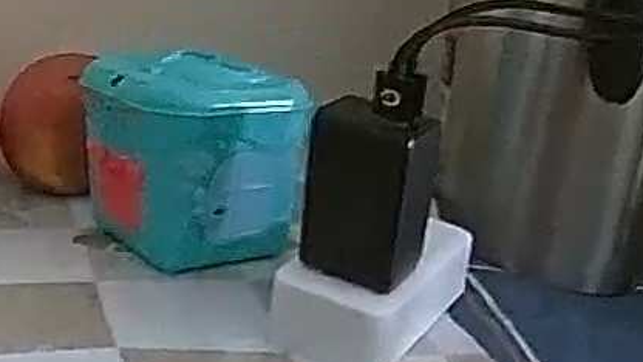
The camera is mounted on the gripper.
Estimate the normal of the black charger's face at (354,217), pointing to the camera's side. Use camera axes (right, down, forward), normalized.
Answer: [-0.36, 0.29, -0.89]
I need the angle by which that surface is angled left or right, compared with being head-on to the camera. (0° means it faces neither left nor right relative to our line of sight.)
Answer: left by 21 degrees
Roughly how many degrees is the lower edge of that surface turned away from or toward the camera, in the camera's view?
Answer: away by 20 degrees
